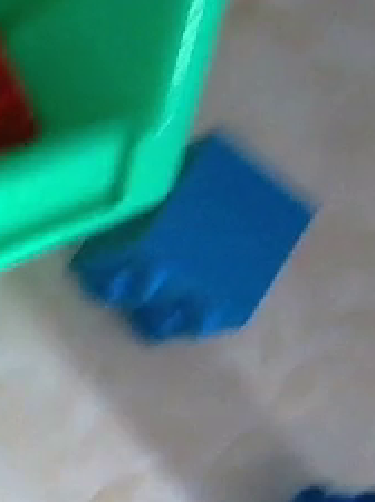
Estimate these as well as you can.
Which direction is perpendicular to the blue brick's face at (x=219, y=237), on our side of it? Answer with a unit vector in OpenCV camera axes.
[0.58, -0.19, -0.79]
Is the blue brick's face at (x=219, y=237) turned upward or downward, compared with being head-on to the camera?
Up.
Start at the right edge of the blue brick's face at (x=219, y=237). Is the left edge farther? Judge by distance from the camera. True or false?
False.
